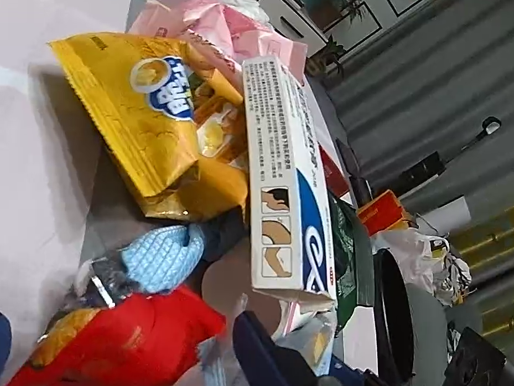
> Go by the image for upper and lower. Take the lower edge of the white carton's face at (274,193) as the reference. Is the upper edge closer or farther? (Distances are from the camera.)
farther
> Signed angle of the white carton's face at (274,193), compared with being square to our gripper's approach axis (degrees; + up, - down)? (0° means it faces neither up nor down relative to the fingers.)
37
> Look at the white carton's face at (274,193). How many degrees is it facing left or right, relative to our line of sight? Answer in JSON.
{"direction": "right", "degrees": 4}
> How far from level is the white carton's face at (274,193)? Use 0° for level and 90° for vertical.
51°
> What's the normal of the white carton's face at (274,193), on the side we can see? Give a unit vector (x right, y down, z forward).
(0.01, -0.44, -0.90)
